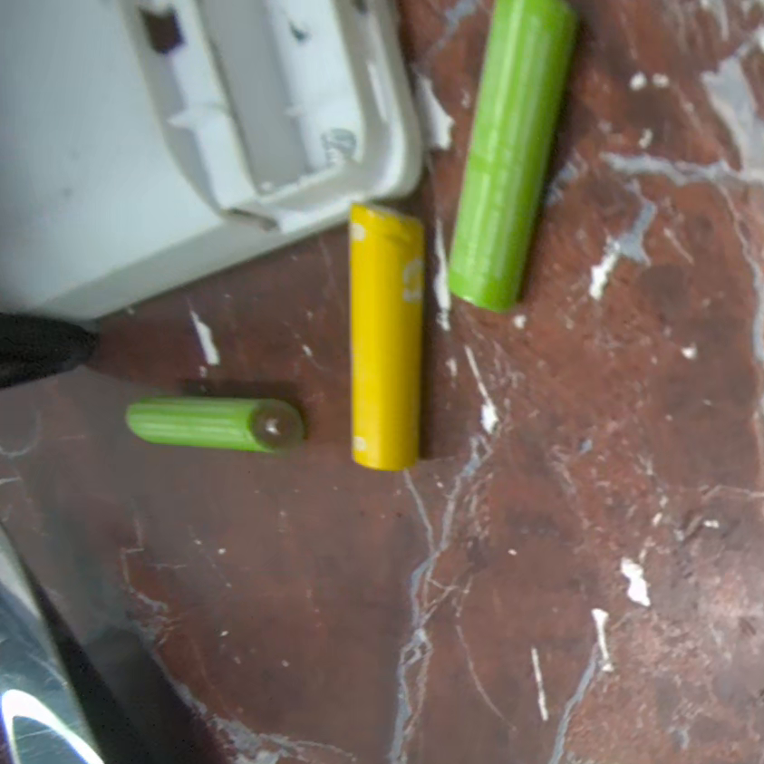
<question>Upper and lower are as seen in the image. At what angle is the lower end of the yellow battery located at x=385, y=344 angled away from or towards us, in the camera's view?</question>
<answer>8° away from us</answer>
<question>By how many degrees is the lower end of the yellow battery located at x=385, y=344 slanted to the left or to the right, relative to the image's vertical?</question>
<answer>1° to the right</answer>
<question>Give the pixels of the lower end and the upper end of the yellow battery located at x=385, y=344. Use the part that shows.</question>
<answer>x=386, y=470 and x=383, y=208</answer>
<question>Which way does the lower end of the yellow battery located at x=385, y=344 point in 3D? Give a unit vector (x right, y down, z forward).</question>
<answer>[-0.06, 0.98, 0.17]</answer>
